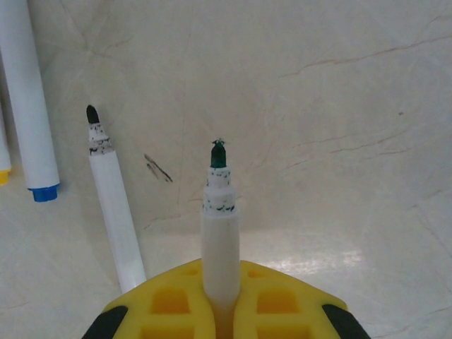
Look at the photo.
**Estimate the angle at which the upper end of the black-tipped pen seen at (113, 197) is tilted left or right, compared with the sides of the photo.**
left by 14 degrees

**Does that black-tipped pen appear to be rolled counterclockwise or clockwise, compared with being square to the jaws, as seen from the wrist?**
counterclockwise

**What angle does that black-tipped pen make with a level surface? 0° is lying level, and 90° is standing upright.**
1 degree

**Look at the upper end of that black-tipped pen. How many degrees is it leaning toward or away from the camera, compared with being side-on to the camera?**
toward by 15 degrees

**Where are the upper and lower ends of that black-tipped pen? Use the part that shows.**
(90, 105) and (136, 288)

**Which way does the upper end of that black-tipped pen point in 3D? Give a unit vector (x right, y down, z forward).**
(-0.15, -0.97, -0.21)

